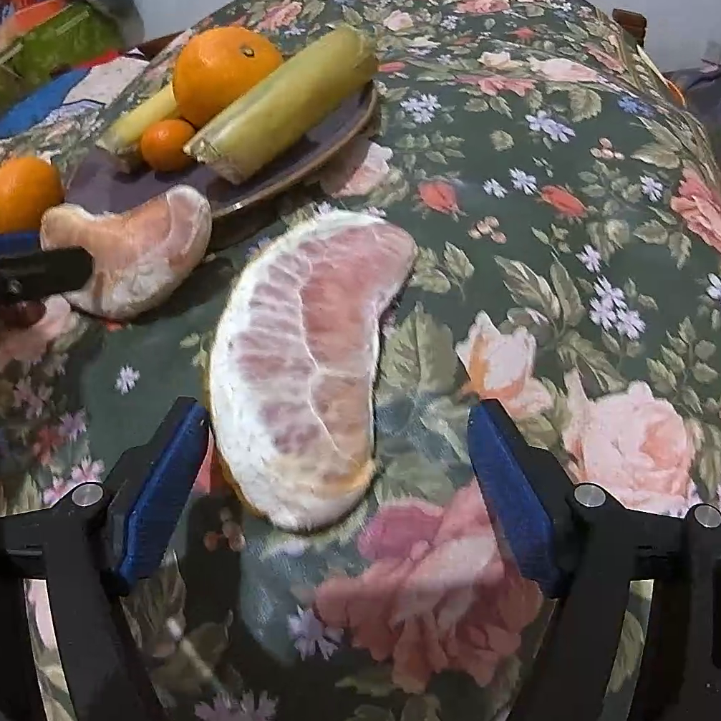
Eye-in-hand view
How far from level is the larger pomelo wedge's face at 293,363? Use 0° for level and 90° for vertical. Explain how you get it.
Normal (right, down, forward): [0.23, -0.45, -0.87]
Up: [-0.11, -0.53, -0.84]
Result: 20°
